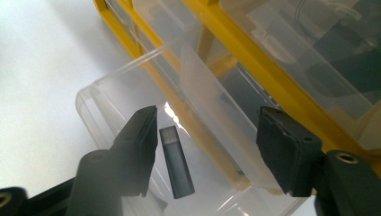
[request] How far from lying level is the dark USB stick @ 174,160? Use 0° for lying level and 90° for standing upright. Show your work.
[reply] Ends: upper 166,127; lower 183,196
Axis, lower to upper (right, down, forward): x=-0.26, y=-0.93, z=0.27
Up: x=0.08, y=-0.35, z=-0.93
Result: 3°
